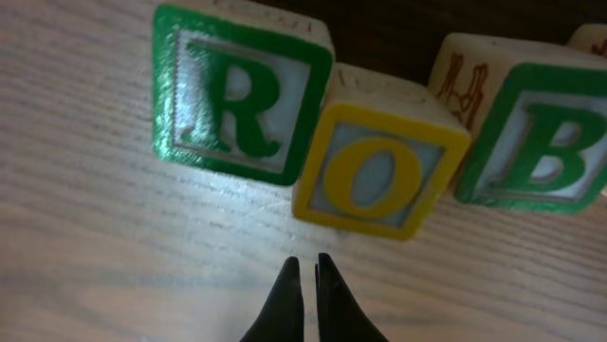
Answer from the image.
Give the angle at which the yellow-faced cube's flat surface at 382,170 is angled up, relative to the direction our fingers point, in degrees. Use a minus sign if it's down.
-6

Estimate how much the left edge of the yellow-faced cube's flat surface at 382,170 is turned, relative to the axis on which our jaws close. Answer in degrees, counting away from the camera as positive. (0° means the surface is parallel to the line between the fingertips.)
2

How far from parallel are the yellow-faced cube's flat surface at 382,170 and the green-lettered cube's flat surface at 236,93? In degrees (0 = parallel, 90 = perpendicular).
2 deg.

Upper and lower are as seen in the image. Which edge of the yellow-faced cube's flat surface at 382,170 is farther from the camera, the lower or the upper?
Lower.

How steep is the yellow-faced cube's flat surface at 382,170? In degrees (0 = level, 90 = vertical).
1 deg.

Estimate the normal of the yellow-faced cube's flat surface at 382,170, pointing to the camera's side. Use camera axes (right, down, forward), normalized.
x=-0.03, y=0.52, z=-0.86

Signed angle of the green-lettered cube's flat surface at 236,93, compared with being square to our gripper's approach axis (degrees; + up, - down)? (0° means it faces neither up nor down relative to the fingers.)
-8

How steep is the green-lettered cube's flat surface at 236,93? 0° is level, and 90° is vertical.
1 deg.

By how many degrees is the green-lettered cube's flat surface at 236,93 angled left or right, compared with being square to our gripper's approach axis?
1 deg left.

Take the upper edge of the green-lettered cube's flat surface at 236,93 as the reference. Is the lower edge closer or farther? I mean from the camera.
Farther.

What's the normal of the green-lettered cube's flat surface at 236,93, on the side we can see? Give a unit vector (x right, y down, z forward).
x=-0.02, y=0.55, z=-0.84

